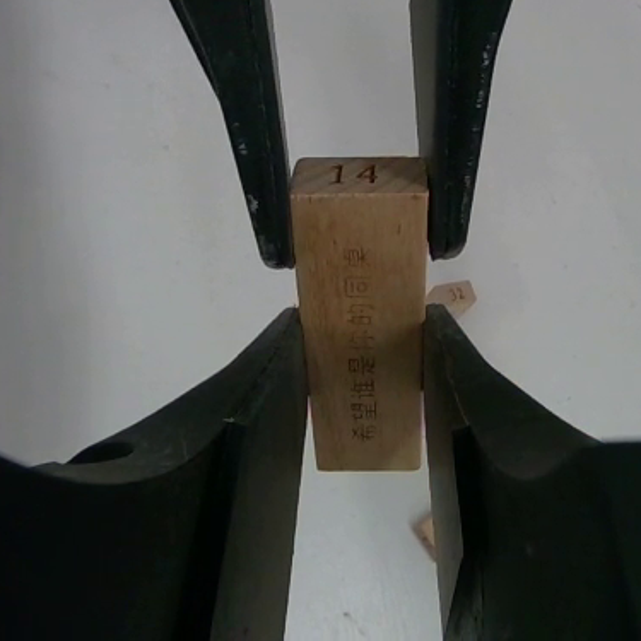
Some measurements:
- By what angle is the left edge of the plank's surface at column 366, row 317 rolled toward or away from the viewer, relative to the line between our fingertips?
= 1° toward the viewer
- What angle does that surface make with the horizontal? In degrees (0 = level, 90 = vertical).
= 62°
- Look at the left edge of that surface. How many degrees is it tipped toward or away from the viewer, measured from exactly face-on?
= 1° away from the viewer
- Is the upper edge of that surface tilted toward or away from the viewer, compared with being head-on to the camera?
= toward the viewer
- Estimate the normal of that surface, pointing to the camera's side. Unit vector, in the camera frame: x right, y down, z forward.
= (-0.07, 0.62, -0.78)
